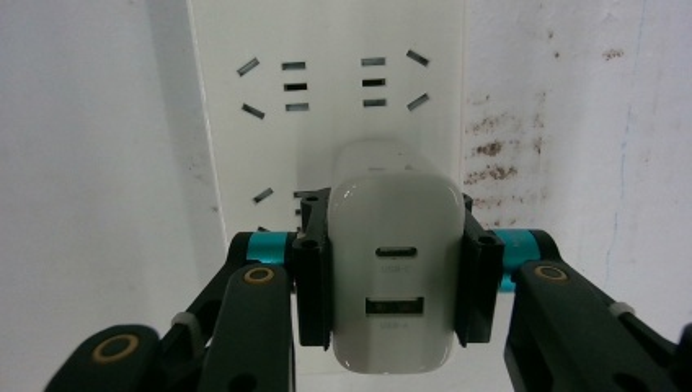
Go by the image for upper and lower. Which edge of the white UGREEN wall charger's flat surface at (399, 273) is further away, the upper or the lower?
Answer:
The lower edge.
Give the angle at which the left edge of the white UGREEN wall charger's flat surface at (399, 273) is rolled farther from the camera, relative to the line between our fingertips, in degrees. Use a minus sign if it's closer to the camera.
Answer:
0
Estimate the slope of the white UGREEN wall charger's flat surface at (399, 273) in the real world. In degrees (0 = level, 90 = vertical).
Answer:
2 deg.
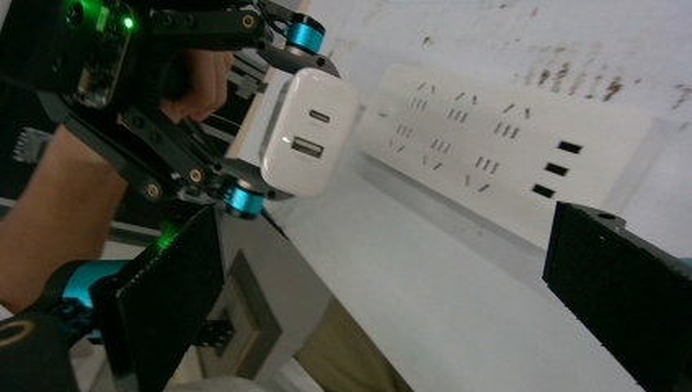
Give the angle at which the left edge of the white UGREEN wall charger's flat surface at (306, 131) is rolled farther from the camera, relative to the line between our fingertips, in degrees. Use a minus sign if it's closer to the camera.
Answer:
-5
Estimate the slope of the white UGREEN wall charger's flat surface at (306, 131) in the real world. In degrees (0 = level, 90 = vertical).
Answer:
59 deg.
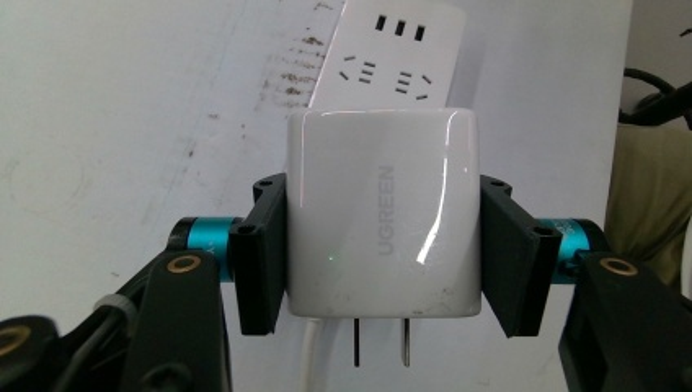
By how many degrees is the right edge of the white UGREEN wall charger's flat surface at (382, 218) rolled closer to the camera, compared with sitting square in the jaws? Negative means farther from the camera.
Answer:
4
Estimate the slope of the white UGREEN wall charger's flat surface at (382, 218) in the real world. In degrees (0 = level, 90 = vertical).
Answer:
13 deg.
